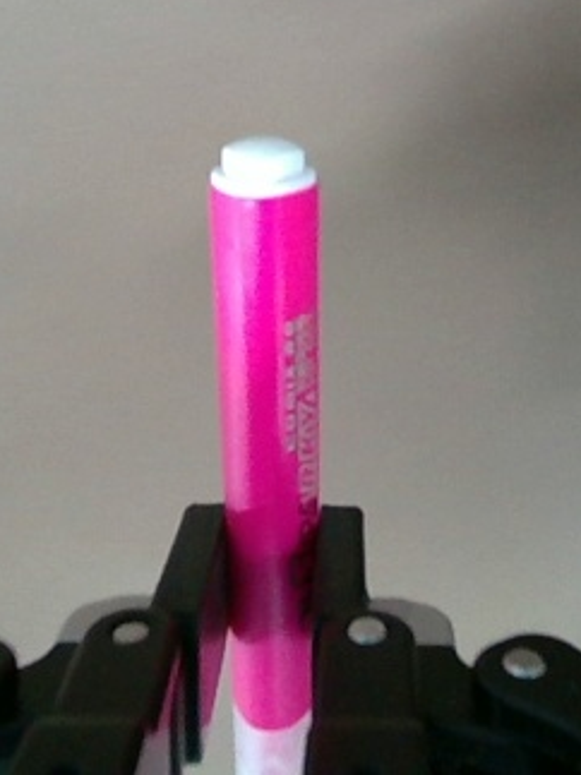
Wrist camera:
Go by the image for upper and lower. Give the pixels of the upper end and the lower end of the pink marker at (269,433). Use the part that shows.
(264,137) and (275,774)
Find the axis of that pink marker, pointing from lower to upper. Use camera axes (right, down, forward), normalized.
[-0.01, -0.90, -0.43]
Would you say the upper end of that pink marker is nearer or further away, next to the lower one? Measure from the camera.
nearer
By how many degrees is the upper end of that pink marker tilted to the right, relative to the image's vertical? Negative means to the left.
-1
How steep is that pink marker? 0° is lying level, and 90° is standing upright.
15 degrees
